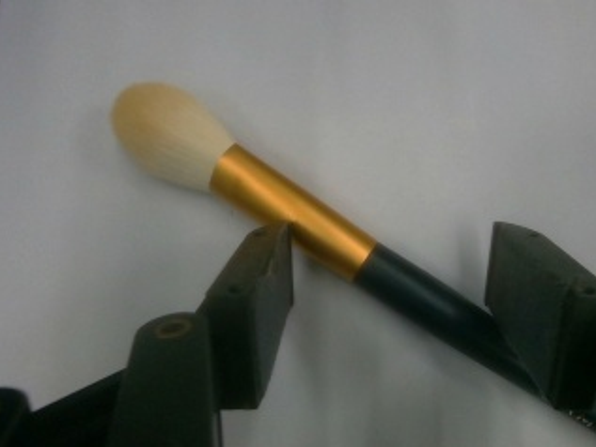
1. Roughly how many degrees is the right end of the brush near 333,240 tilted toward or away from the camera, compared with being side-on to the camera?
Toward by 7°
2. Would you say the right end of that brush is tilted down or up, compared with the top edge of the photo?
Down
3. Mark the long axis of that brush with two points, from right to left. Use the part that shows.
546,378 and 116,98
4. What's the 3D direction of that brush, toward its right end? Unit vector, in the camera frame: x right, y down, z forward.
[0.82, 0.54, -0.18]
